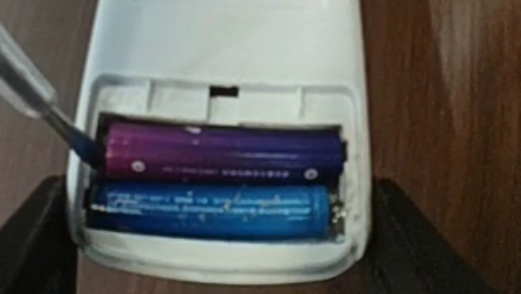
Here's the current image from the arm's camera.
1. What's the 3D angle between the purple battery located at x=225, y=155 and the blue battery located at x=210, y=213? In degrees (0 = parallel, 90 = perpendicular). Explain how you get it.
Ends: left x=105, y=147; right x=344, y=157
Axis, right to left (right, down, forward): [-1.00, -0.03, -0.05]
Other ends: right x=331, y=211; left x=89, y=206
Other axis, left to right: [1.00, 0.00, 0.07]
Result: 2°
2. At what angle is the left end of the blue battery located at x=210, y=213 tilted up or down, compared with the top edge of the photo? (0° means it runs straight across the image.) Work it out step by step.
Ends: left x=89, y=206; right x=331, y=211
Result: 1° up
